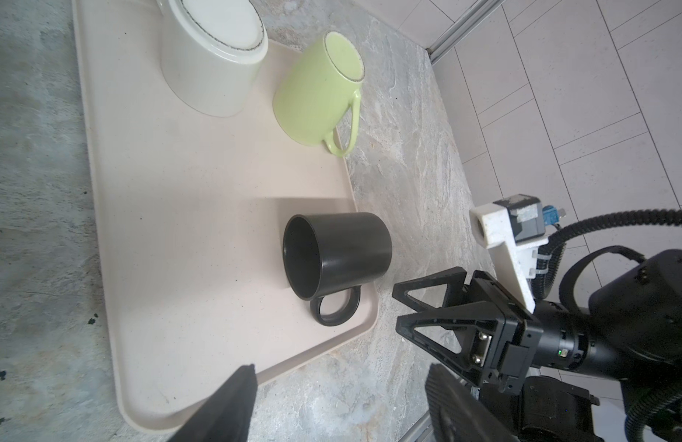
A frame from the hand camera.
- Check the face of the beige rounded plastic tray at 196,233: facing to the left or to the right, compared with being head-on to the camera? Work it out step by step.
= Normal (right, down, forward): (0.60, -0.29, -0.75)
Result: right
